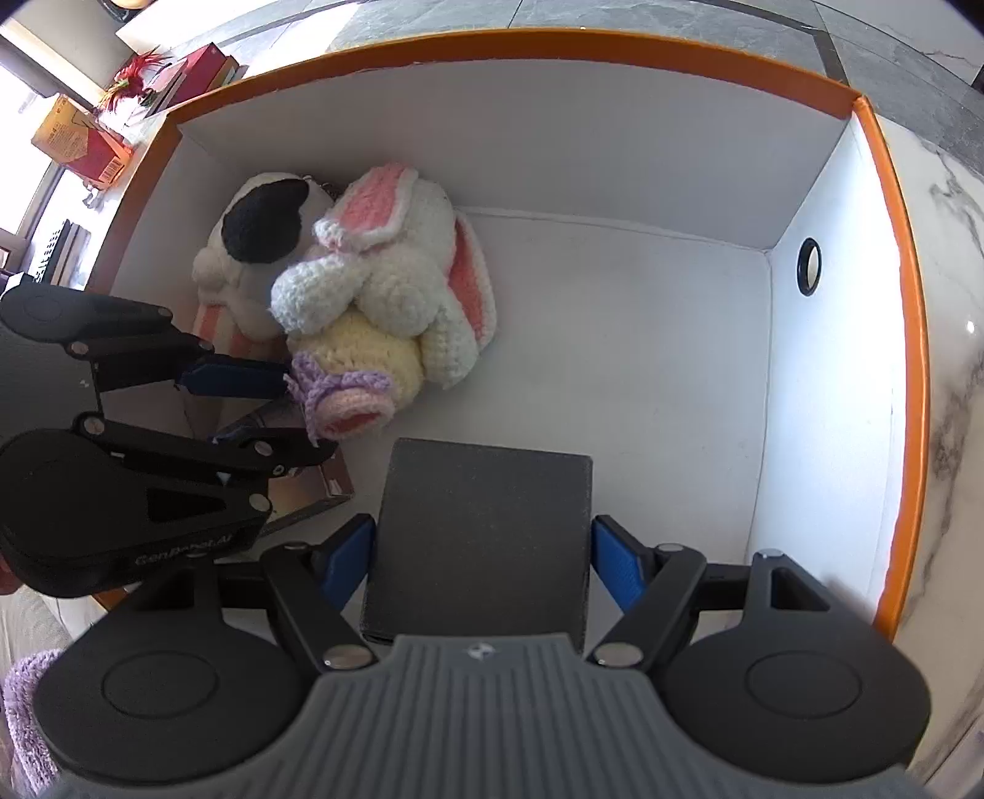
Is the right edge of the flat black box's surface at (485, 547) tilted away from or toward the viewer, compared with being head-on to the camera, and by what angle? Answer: 0 degrees
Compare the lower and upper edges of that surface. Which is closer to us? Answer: the lower edge
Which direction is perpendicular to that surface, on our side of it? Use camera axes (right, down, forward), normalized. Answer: x=0.00, y=-0.52, z=-0.85
